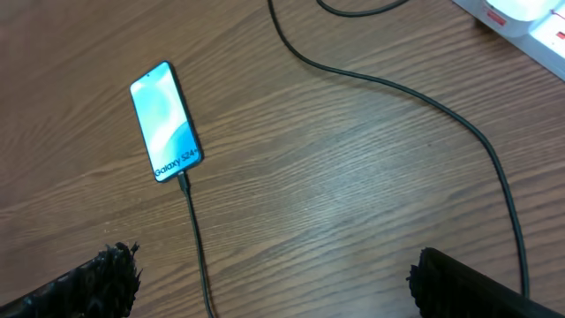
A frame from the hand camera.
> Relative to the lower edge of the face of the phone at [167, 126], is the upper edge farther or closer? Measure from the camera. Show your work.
Normal (right, down, forward): [-0.33, -0.14, -0.94]
Result: farther
